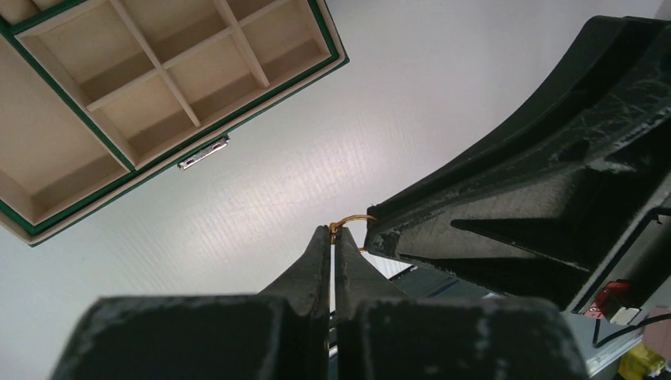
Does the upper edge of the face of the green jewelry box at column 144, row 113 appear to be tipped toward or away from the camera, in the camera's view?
toward
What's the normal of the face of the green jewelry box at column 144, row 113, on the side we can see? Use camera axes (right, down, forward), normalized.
[0.40, 0.45, -0.80]
